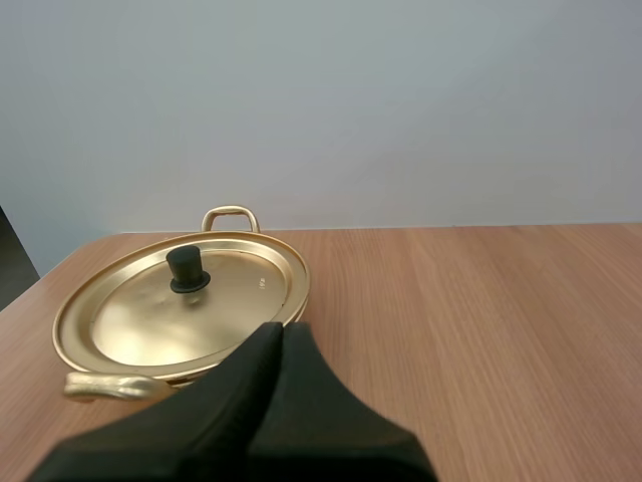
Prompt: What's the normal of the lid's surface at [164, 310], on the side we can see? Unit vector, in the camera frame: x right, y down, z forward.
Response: [-0.15, -0.87, -0.47]

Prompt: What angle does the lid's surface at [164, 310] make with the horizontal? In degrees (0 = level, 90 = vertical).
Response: 5 deg.

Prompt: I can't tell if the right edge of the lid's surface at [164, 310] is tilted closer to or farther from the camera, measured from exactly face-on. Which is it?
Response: Closer.

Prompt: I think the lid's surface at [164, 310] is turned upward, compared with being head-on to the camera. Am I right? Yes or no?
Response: Yes.

